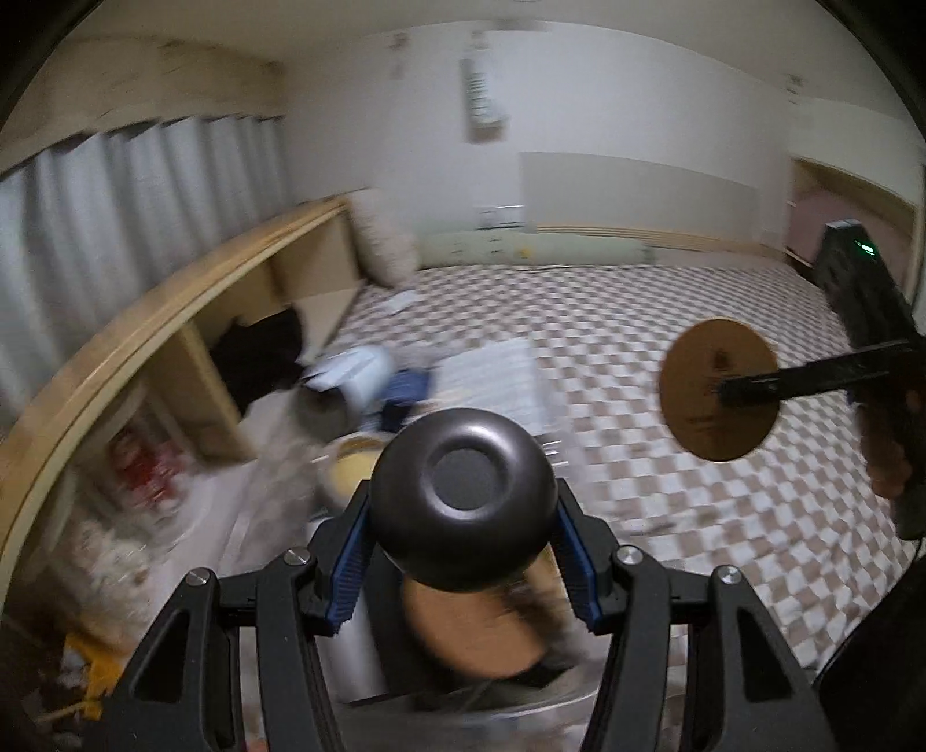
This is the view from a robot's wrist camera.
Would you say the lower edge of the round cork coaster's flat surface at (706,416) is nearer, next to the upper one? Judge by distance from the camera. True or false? True
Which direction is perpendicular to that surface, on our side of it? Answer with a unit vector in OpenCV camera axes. (-0.68, -0.29, -0.67)
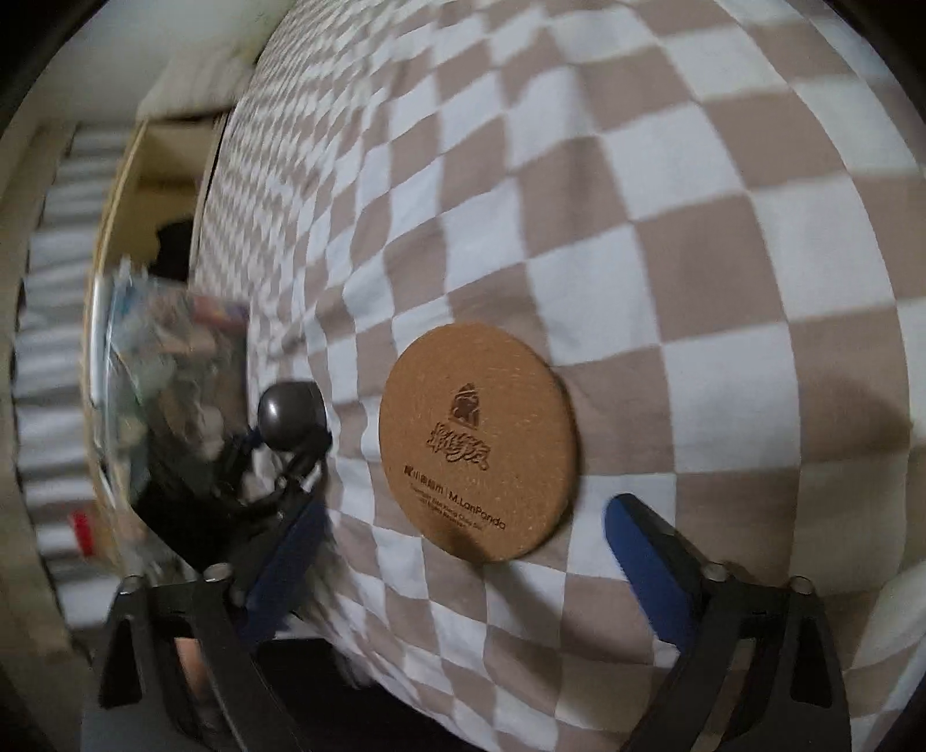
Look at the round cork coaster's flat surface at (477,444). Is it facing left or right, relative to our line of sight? Left
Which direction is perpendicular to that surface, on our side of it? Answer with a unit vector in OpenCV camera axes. (-0.66, 0.00, -0.75)
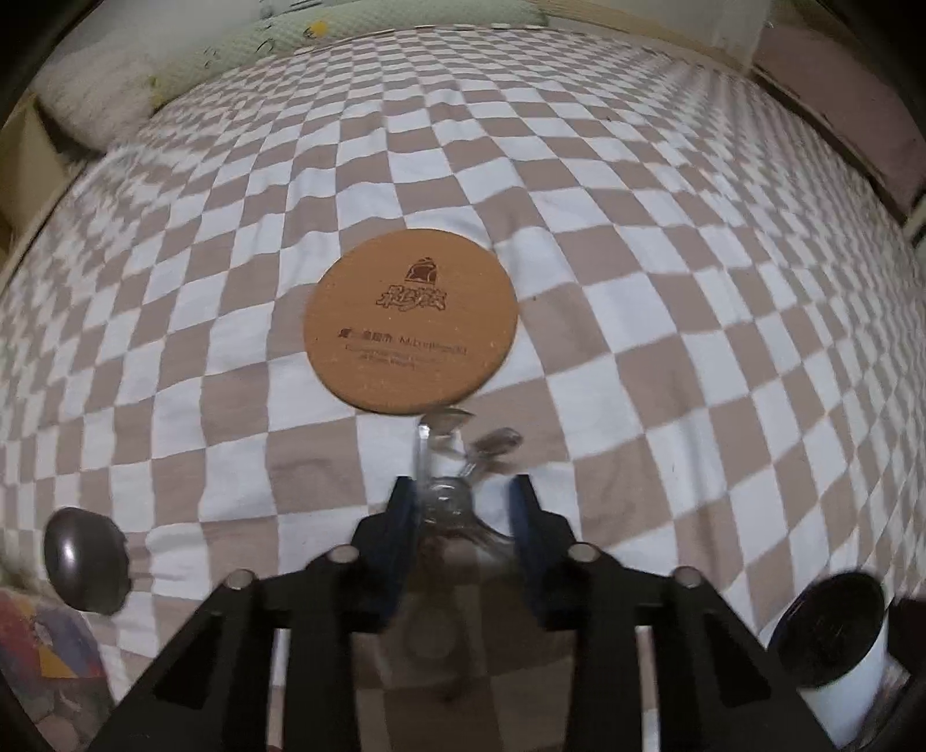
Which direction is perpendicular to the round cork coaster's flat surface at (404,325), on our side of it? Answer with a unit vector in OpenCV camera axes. (-0.02, -0.41, -0.91)
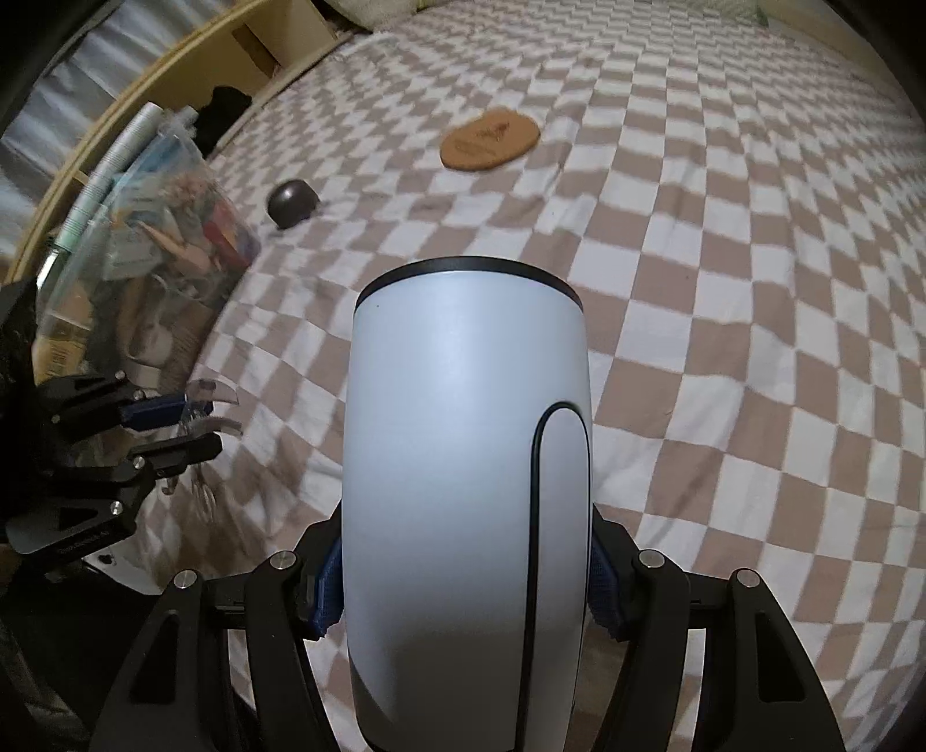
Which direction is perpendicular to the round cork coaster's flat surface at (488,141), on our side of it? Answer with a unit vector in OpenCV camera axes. (-0.35, -0.32, -0.88)
